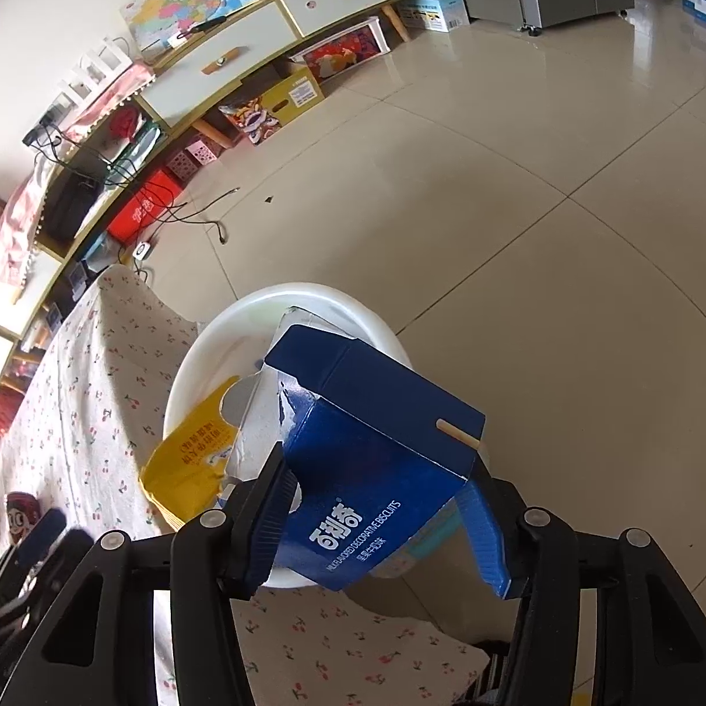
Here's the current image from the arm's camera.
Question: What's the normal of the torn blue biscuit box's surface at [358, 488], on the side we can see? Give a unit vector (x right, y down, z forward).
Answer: [-0.22, 0.37, -0.90]

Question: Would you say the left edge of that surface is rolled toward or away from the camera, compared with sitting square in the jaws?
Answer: away

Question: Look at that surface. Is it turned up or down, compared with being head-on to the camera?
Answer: down

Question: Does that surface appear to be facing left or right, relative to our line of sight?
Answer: left

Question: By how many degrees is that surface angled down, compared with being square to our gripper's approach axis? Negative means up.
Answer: 8

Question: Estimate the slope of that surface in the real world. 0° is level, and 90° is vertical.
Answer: 43 degrees

